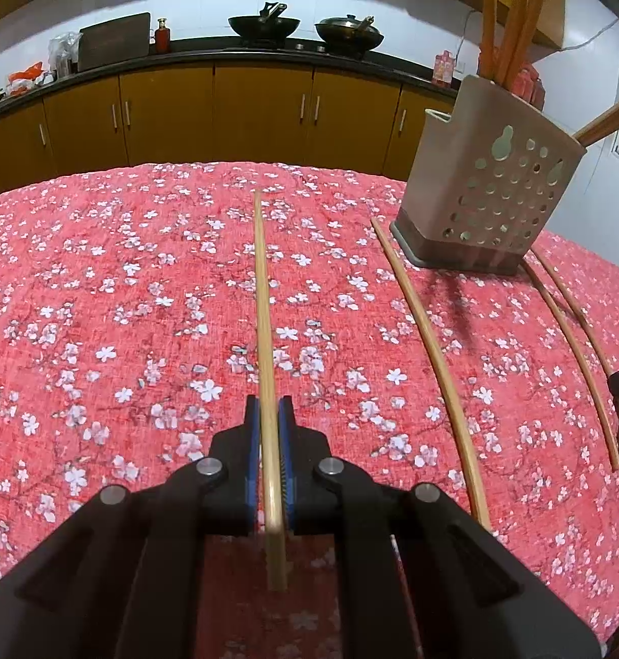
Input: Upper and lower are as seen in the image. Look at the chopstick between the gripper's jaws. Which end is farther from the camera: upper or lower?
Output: upper
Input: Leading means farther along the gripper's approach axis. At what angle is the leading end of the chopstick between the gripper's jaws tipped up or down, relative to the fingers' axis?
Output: 32 degrees up
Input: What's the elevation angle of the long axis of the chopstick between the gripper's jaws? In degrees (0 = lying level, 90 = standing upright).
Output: 5 degrees
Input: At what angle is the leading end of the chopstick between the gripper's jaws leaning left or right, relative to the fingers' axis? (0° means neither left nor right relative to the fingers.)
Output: 2 degrees left
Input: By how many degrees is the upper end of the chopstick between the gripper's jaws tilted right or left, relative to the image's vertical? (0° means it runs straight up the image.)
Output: 3 degrees left
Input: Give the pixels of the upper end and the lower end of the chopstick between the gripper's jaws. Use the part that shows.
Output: [258, 189] and [277, 591]
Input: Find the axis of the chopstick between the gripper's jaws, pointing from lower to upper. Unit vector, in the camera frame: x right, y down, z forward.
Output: [-0.13, -0.73, 0.67]
